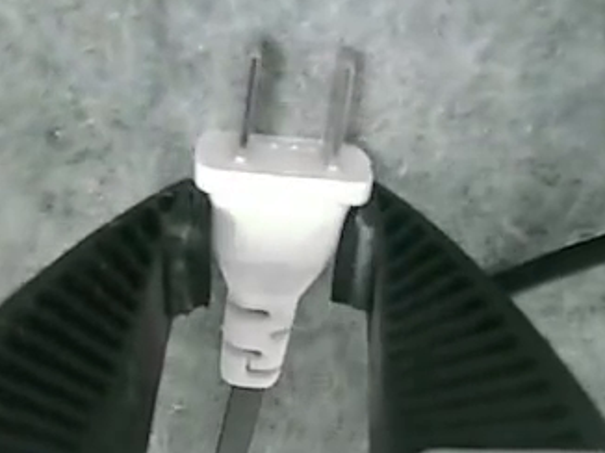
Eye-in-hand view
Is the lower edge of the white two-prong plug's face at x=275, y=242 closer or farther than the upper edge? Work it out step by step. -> Normal (right, down, forward): x=0.02, y=0.60, z=-0.80
Result: Farther.
